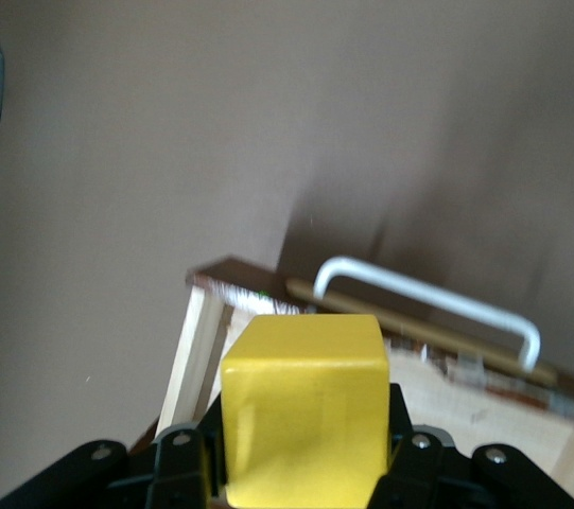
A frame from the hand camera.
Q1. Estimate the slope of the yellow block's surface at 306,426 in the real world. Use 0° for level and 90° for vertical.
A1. 11°

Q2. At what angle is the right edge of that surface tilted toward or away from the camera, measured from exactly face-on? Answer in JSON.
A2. {"direction": "toward", "degrees": 4}

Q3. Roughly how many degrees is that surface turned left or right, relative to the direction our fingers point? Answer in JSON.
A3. {"direction": "right", "degrees": 1}

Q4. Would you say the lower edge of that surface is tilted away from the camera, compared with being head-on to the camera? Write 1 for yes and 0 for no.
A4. 1

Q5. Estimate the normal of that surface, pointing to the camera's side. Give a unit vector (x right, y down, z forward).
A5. [-0.11, 0.10, -0.99]

